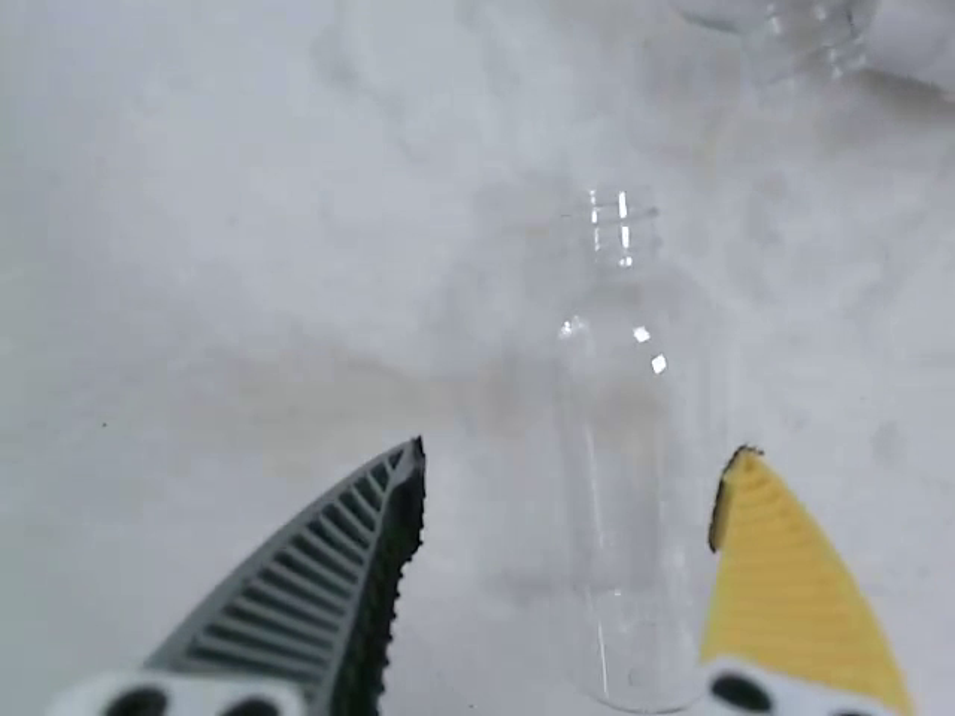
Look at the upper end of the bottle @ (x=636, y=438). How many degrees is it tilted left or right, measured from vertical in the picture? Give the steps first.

Ends: upper (x=634, y=188); lower (x=640, y=712)
Result: Left by 1 deg.

